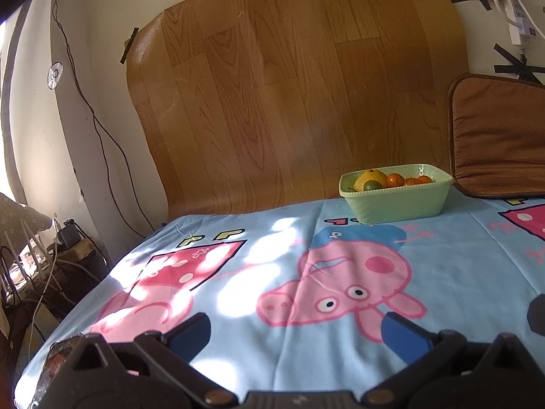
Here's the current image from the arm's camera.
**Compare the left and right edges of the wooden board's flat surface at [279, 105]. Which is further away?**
Left.

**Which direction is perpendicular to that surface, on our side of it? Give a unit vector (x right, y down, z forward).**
[-0.27, 0.40, -0.88]

